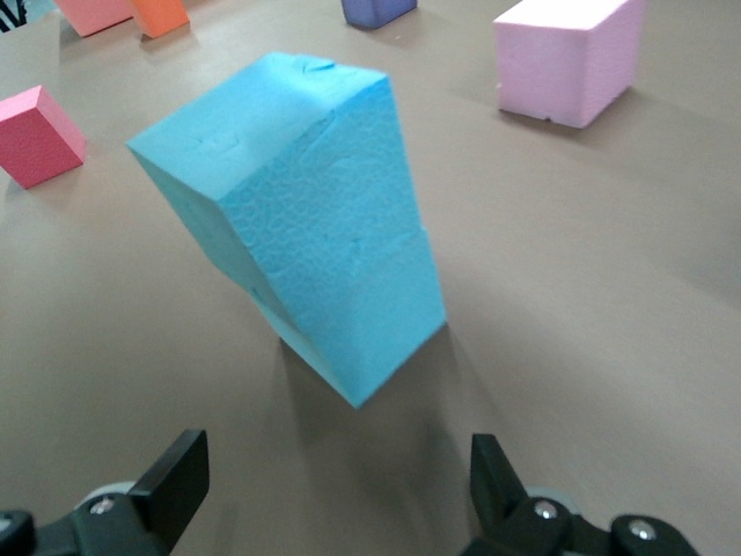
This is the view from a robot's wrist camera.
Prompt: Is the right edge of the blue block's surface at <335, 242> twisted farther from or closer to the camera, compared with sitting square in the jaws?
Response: Farther

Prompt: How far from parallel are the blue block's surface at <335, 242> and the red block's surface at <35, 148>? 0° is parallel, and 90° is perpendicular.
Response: 17 degrees

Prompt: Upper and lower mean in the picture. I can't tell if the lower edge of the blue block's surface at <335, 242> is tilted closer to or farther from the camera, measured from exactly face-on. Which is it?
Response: Farther

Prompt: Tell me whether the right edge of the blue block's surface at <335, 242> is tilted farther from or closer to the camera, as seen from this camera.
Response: Farther

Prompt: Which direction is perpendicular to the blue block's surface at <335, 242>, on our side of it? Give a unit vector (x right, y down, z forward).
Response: x=0.64, y=0.43, z=-0.63

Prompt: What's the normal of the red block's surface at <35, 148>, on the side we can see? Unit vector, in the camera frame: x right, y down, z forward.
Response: x=0.40, y=0.60, z=-0.69

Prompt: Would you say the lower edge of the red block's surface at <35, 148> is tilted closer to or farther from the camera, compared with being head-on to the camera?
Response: Farther

